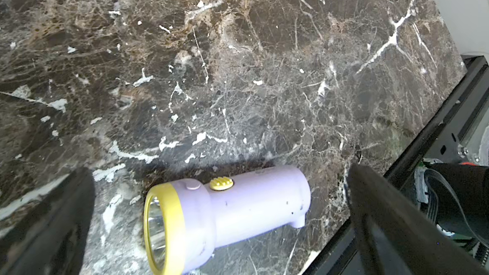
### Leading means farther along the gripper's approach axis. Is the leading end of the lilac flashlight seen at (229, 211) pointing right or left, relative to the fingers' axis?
Right

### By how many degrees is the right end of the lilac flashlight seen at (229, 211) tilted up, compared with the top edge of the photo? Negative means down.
17

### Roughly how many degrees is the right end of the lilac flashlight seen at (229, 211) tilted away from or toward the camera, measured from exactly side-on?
36 deg away

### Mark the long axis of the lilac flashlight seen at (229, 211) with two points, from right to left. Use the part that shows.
(309, 186) and (144, 237)

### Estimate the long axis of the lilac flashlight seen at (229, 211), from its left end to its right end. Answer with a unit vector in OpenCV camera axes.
x=0.78, y=-0.10, z=0.62

